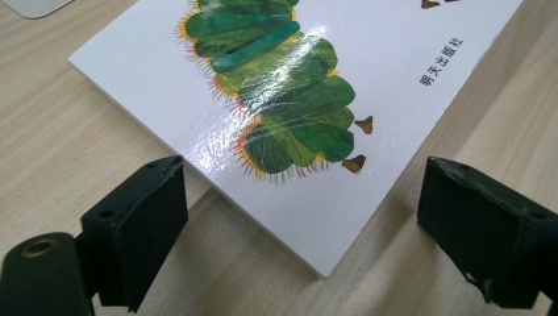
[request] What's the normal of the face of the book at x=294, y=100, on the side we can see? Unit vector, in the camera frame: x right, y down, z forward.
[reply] x=-0.03, y=-0.36, z=-0.93
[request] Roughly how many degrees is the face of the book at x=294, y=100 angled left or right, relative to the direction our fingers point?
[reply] 2° left
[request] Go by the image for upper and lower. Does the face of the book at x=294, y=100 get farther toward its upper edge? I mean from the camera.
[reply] yes
